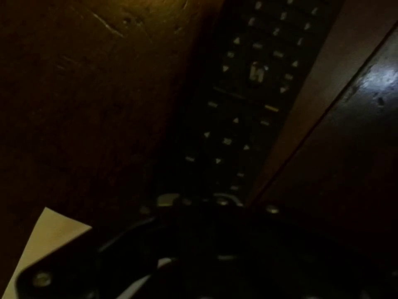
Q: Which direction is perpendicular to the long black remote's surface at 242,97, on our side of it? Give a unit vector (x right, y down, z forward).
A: x=0.28, y=0.15, z=-0.95
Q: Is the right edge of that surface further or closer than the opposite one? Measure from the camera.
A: Further.
